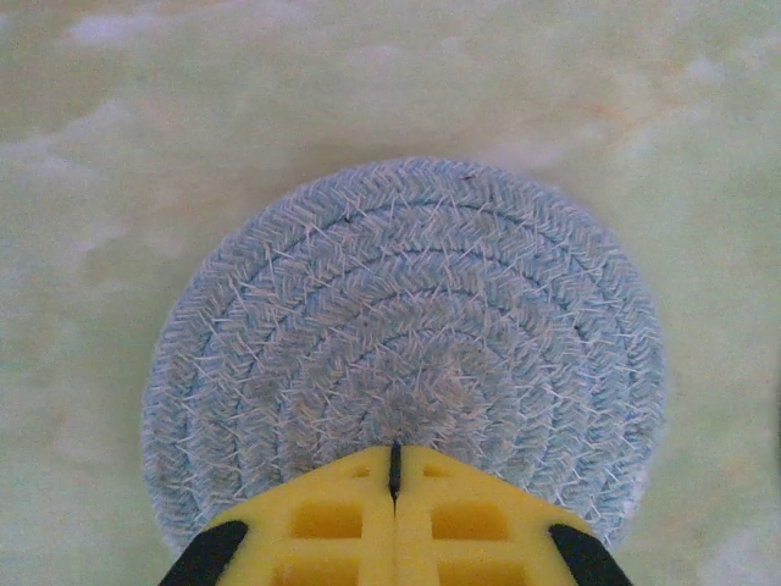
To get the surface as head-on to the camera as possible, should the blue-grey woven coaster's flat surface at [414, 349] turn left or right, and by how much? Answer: turn it left by 10°
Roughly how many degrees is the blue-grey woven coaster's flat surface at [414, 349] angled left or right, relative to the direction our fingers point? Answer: right by 8°
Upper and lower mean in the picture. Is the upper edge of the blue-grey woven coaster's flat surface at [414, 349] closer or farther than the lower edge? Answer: closer
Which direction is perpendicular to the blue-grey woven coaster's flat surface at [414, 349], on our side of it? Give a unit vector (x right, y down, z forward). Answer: x=0.11, y=0.19, z=-0.98
